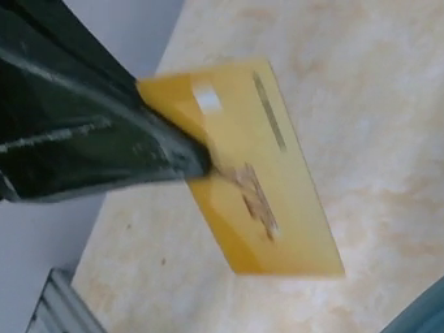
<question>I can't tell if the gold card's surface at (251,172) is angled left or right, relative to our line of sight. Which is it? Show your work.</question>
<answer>Normal (right, down, forward): (-0.51, 0.47, -0.72)
Result: Left</answer>
